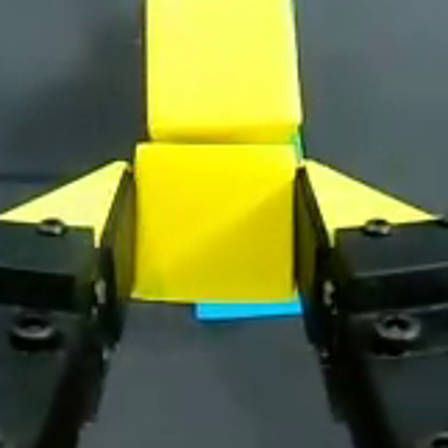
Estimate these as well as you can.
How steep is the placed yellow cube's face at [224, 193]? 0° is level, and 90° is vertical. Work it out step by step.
Normal (right, down, forward): [0.05, -0.19, -0.98]
Up: [0.04, -0.07, -1.00]
Result: 7°
